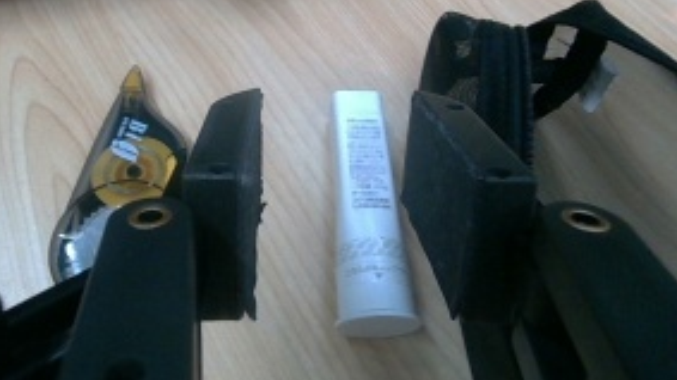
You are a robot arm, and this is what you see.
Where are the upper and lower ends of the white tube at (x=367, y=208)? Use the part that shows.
(x=357, y=90) and (x=377, y=336)
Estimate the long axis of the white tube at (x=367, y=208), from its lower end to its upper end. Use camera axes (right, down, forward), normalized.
x=-0.04, y=-0.88, z=0.47
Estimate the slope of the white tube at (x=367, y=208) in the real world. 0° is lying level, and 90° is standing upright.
2°.
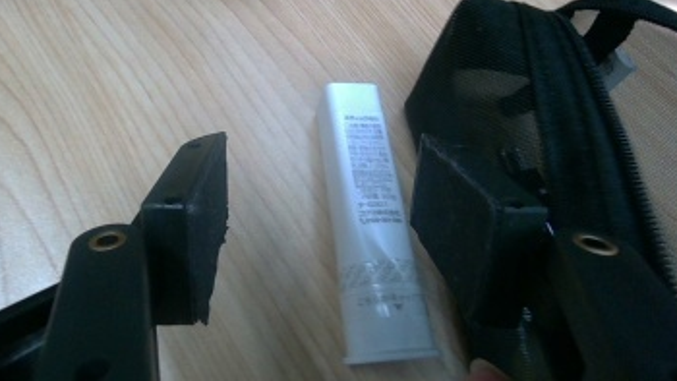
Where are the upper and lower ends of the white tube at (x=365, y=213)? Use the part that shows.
(x=345, y=81) and (x=387, y=361)
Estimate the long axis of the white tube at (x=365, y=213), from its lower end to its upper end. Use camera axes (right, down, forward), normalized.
x=-0.10, y=-0.91, z=0.39
